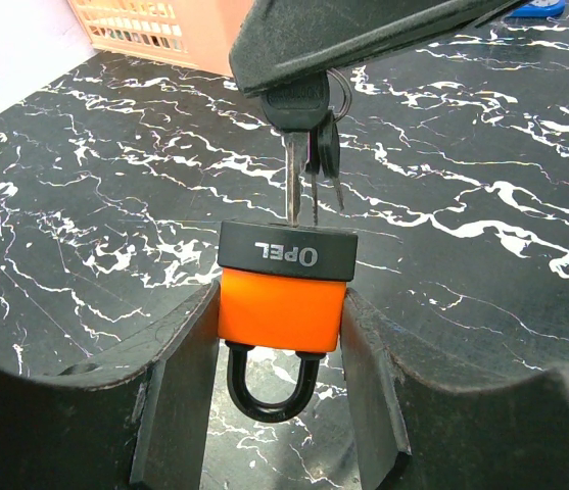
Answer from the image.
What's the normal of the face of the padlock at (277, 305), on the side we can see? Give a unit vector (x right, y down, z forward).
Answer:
x=-0.04, y=0.14, z=-0.99
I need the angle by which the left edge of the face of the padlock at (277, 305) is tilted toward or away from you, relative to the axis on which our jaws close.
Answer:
2° away
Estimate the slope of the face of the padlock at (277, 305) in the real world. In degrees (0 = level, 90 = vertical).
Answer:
49°
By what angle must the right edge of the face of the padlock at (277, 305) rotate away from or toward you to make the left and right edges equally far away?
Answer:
turn it 3° away from me
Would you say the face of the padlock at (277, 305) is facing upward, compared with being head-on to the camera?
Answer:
no
